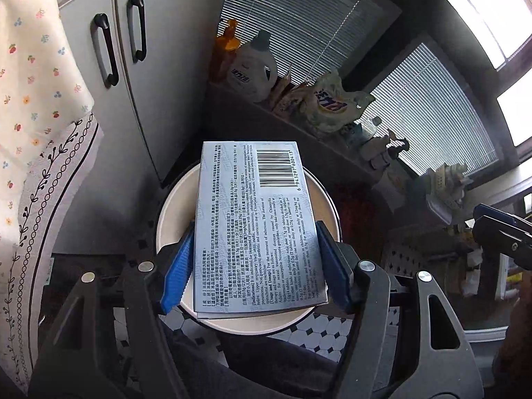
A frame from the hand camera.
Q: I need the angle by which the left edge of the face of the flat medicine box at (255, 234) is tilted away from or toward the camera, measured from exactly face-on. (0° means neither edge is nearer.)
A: Toward by 5°
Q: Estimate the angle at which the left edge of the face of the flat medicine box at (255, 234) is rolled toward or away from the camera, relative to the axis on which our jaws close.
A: Toward by 4°
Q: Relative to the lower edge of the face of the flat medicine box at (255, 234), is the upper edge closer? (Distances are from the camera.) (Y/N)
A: N
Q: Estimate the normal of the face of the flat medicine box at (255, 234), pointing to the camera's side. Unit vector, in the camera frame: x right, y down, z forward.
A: [0.13, -0.44, -0.89]
